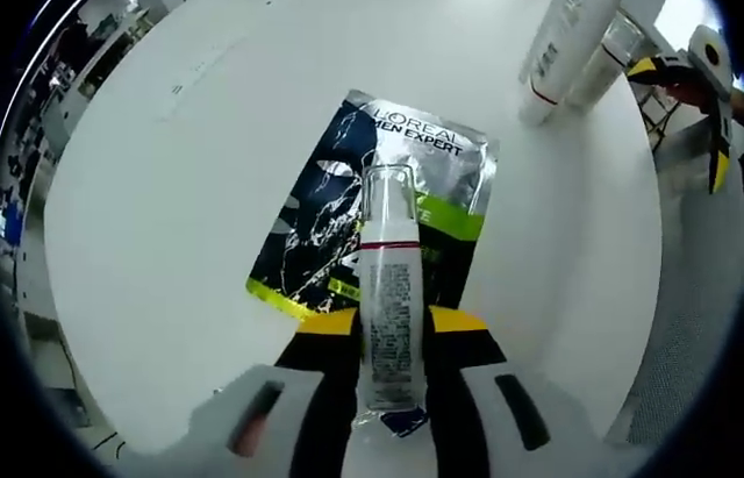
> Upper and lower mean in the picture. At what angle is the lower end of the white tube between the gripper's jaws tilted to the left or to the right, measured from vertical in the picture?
right by 2°
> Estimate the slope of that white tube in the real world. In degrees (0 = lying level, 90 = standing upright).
3°
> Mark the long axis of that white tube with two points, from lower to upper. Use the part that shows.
<394, 410> and <385, 165>
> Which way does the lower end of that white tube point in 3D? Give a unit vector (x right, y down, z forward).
(0.03, 0.99, -0.14)
